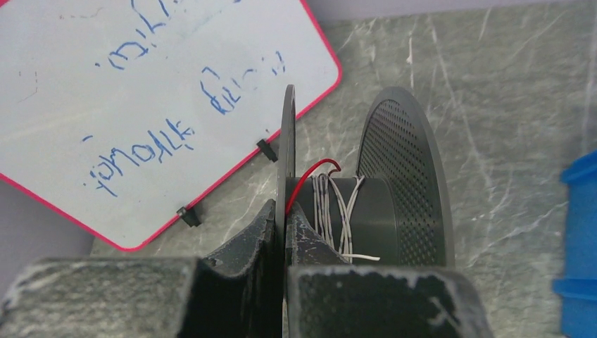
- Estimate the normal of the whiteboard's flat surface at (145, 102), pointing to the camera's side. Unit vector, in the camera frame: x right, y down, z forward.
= [0.35, 0.40, -0.85]
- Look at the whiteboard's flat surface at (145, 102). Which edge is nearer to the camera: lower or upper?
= the upper edge
